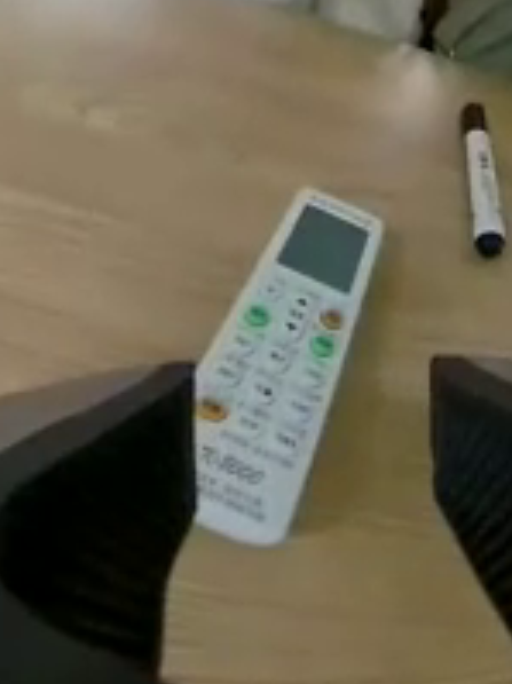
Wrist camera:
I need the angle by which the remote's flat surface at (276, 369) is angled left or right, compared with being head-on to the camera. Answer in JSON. {"direction": "right", "degrees": 18}
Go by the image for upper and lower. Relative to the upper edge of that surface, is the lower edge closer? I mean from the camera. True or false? true
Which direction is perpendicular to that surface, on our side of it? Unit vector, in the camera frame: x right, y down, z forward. x=0.25, y=-0.48, z=-0.84
